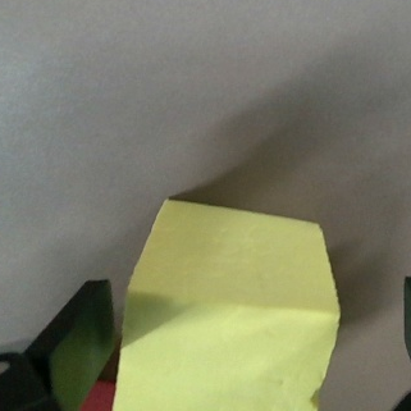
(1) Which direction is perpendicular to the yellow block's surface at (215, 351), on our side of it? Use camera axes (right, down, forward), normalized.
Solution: x=-0.09, y=0.38, z=-0.92
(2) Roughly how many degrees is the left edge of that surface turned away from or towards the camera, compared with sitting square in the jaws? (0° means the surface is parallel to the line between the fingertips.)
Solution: towards by 3 deg
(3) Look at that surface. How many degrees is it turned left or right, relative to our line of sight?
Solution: left by 4 deg
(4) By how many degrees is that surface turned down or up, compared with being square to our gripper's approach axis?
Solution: down by 5 deg
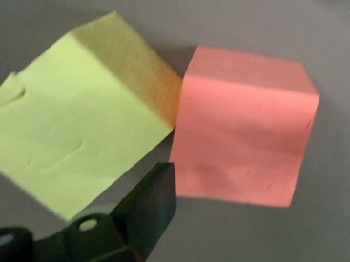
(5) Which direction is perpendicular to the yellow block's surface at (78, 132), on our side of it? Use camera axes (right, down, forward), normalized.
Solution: x=-0.14, y=0.44, z=-0.89
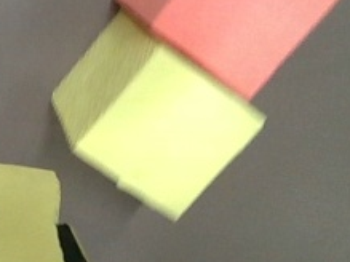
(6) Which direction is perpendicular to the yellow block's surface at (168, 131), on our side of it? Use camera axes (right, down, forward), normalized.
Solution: x=0.33, y=0.45, z=-0.83
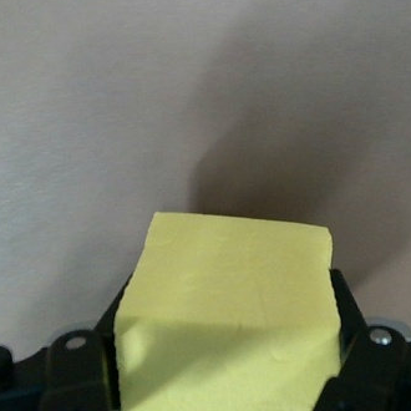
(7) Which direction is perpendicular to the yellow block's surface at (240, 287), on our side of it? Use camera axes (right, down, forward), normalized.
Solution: x=0.02, y=-0.87, z=-0.49
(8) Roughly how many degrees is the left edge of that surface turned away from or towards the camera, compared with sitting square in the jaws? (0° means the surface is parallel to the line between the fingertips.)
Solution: towards by 5 deg
